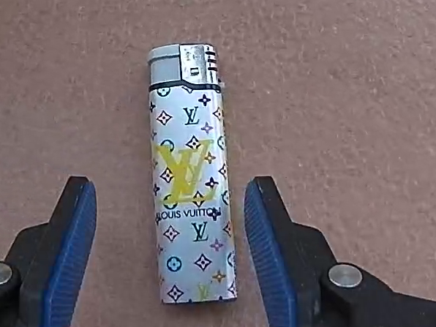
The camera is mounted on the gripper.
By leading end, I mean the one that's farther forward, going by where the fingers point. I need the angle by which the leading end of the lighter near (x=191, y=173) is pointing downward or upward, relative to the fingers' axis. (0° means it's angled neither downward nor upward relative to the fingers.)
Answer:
up by 54 degrees
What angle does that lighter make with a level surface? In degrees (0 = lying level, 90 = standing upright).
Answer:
2 degrees
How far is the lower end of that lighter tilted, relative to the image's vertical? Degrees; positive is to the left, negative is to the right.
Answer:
-3
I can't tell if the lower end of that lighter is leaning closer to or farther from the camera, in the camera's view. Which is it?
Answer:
closer
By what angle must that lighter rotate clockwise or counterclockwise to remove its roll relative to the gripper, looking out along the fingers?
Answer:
turn it CW by 3 degrees
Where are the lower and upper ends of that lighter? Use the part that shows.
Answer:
(x=197, y=302) and (x=183, y=44)
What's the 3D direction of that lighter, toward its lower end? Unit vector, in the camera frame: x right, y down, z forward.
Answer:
(0.07, 0.98, -0.16)
